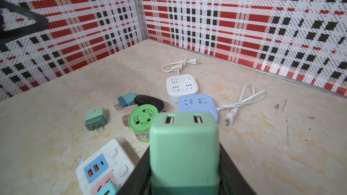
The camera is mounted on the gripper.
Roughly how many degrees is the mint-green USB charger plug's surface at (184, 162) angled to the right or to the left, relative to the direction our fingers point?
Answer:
Left by 1 degree.
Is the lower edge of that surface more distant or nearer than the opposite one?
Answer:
More distant.
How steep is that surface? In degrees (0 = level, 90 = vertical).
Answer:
55 degrees.
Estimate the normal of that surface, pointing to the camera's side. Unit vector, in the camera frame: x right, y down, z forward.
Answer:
x=-0.08, y=0.16, z=-0.98
